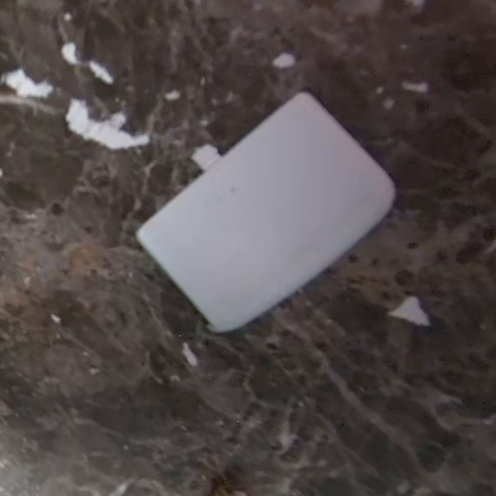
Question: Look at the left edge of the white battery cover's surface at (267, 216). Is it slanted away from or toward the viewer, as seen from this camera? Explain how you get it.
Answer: Normal (right, down, forward): [0.39, 0.02, -0.92]
Result: toward

